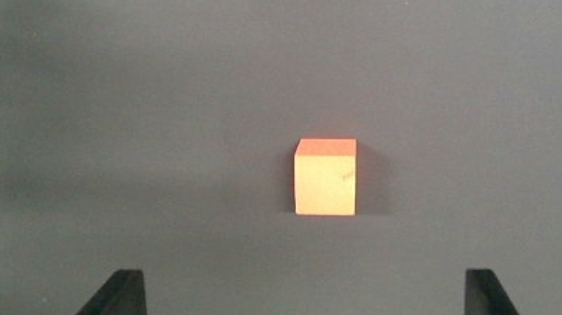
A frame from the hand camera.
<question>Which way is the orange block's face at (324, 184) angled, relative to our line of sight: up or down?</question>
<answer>down</answer>
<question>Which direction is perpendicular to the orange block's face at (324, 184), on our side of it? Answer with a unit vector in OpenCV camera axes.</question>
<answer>x=-0.11, y=0.30, z=-0.95</answer>
